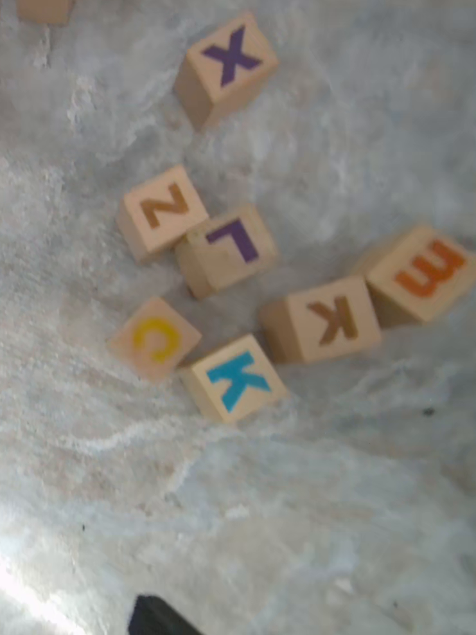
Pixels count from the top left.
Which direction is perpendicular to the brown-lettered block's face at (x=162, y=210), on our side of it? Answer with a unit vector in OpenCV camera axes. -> [0.31, -0.11, -0.94]
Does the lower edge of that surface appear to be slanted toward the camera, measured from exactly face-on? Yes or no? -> yes
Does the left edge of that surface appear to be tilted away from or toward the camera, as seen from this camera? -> toward the camera
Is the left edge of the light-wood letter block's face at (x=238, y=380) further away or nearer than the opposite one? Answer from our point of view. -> nearer
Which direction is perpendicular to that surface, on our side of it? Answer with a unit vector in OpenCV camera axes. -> [0.33, -0.11, -0.94]
